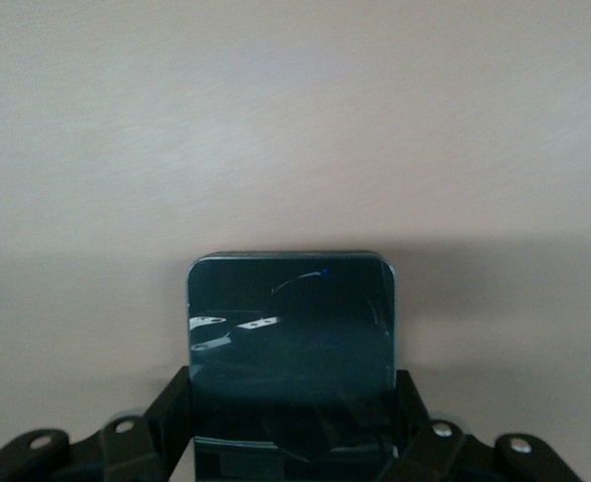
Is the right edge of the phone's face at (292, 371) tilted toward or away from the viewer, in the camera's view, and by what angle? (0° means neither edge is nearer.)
6° toward the viewer
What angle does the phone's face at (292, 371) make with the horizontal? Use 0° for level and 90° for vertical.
3°
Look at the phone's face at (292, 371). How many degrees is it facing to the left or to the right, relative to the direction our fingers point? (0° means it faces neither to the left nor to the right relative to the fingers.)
2° to the left
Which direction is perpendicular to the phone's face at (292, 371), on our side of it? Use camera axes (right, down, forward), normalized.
(-0.10, 0.02, -1.00)
